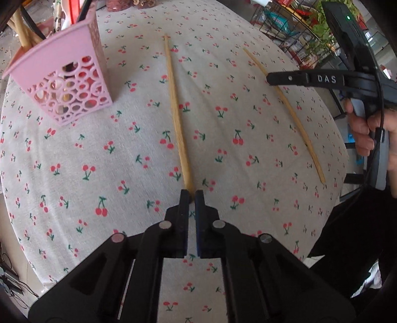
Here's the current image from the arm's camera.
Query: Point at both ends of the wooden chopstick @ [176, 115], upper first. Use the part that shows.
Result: [165, 33] and [190, 197]
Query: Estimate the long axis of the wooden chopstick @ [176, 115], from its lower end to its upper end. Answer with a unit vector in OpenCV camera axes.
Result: x=-0.18, y=-0.97, z=0.18
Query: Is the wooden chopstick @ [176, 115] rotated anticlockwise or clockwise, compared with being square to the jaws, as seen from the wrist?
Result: Anticlockwise.
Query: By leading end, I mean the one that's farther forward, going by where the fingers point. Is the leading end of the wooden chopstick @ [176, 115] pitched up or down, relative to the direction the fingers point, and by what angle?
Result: Up by 62°.
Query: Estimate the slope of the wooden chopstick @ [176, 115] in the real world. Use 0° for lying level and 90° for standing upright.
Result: 1°.
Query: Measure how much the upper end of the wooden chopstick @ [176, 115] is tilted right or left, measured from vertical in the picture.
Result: Left by 9°.
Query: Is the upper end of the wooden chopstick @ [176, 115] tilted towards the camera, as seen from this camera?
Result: No.
